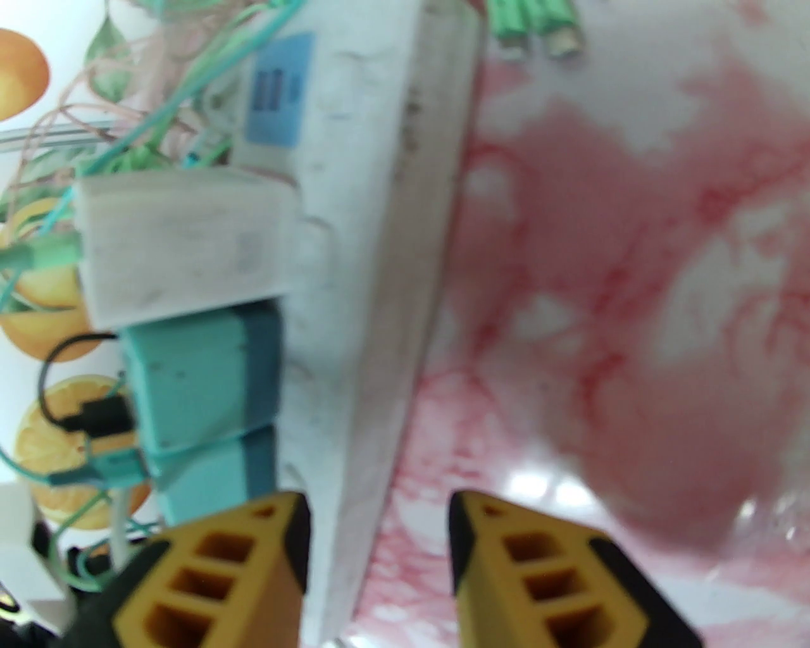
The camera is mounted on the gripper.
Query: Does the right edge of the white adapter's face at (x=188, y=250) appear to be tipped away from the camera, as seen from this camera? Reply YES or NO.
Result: YES
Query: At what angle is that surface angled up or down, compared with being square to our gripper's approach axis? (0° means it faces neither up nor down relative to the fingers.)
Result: 1 deg up.
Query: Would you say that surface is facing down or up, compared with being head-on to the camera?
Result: Down.
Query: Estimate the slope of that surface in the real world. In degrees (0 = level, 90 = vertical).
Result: 89 deg.
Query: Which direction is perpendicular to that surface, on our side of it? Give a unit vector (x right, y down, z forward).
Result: x=0.71, y=0.35, z=-0.61
